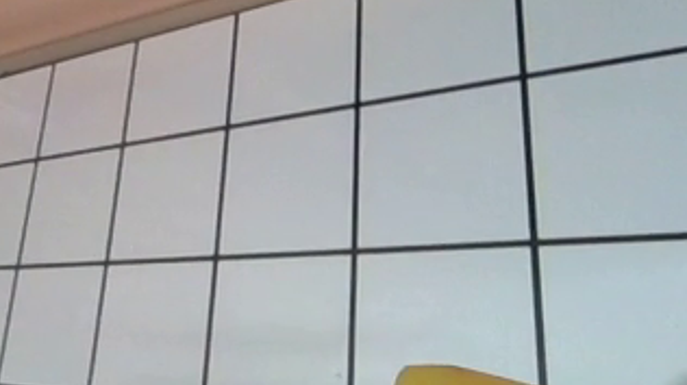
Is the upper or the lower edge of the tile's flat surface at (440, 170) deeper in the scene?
the upper edge

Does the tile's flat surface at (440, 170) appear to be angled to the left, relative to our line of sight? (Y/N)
Y

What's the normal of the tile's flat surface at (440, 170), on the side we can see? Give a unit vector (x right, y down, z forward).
(-0.44, -0.33, -0.84)

